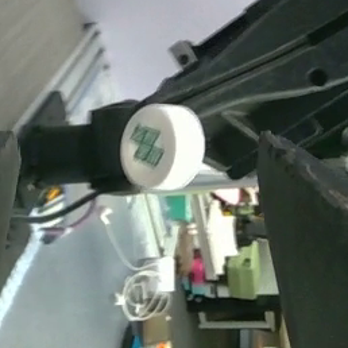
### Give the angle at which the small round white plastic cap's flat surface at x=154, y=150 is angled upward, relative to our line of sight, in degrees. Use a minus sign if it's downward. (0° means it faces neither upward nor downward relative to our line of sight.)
3

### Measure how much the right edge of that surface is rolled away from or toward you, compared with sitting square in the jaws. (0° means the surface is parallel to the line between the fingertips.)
toward by 46°

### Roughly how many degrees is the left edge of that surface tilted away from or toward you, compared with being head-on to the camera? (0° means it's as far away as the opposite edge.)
away by 45°

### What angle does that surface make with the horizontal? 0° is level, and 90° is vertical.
60°

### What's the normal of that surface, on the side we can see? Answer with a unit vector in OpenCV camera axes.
(-0.68, -0.01, -0.74)

